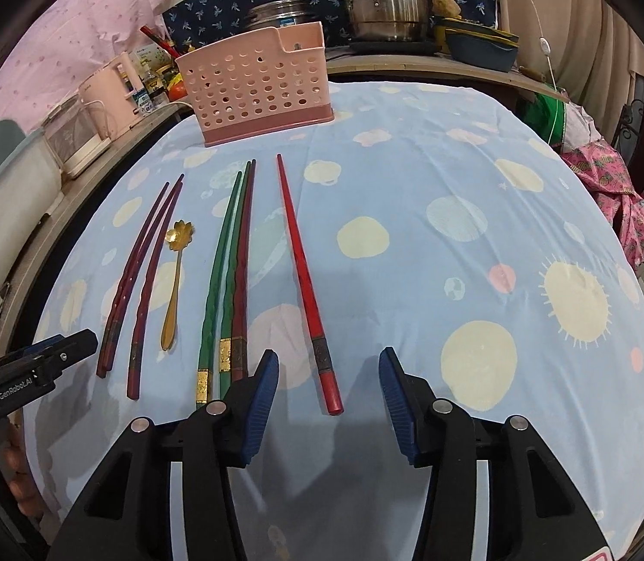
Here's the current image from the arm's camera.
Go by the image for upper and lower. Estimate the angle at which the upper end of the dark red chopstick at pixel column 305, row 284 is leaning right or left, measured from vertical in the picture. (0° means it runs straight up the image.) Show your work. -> Ends: upper column 278, row 154; lower column 337, row 415
Result: Left by 13°
